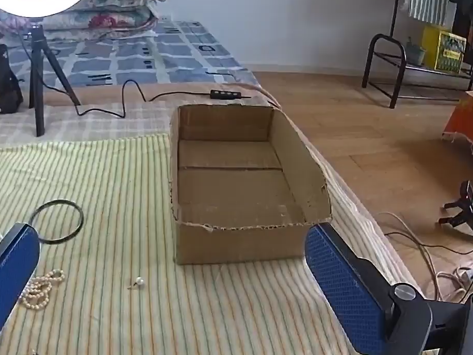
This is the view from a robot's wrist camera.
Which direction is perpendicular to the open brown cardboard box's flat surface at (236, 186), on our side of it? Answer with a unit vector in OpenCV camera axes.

x=0.12, y=-0.80, z=-0.59

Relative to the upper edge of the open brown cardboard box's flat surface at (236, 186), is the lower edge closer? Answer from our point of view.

yep

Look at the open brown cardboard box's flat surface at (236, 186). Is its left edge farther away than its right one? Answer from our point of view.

nope

